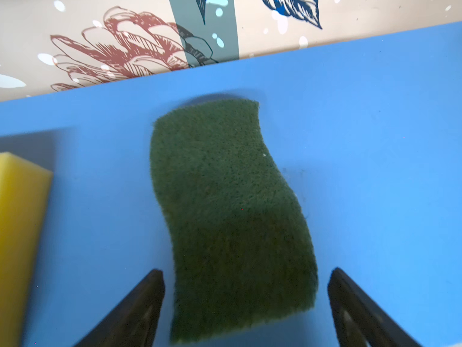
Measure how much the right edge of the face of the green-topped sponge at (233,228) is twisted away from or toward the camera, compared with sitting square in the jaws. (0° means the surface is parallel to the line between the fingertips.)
1 degree away.

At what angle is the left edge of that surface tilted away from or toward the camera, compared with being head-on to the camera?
1 degree away.

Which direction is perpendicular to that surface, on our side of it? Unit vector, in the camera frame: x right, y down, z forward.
x=-0.03, y=-0.32, z=-0.95

